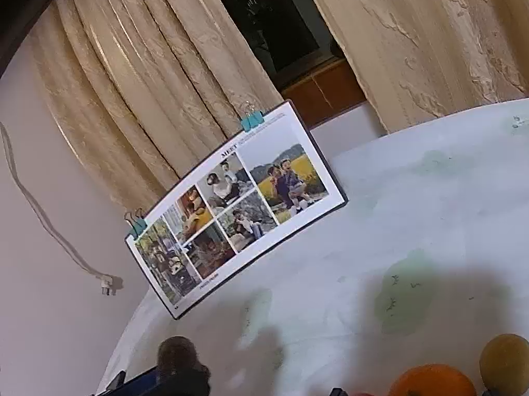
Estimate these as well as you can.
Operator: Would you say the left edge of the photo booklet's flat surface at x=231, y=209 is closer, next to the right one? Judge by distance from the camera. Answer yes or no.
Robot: No
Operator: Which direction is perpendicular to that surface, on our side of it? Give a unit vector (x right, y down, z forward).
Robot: [-0.29, 0.08, -0.95]
